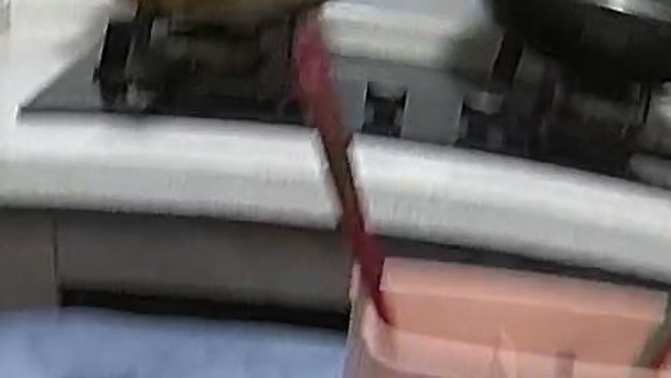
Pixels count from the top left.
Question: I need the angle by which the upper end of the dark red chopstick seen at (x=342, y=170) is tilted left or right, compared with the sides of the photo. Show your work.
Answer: Ends: upper (x=295, y=17); lower (x=383, y=325)
Result: Left by 16°.

